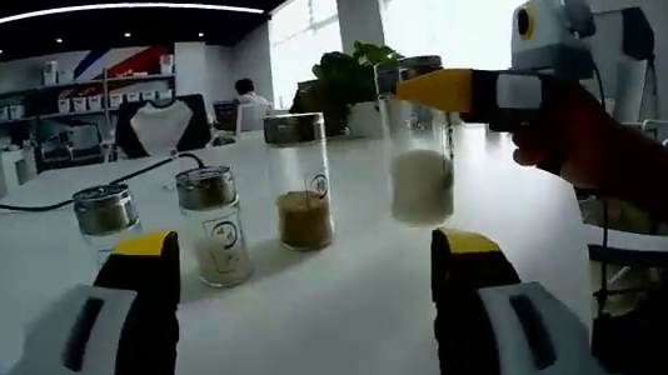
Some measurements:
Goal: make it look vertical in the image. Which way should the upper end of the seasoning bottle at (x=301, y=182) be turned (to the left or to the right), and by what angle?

Turn it to the right by 7 degrees

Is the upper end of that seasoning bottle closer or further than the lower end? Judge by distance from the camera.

Closer

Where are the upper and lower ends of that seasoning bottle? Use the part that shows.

(x=293, y=114) and (x=309, y=250)

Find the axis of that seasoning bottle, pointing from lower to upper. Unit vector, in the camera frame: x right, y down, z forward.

x=-0.09, y=-0.94, z=-0.32

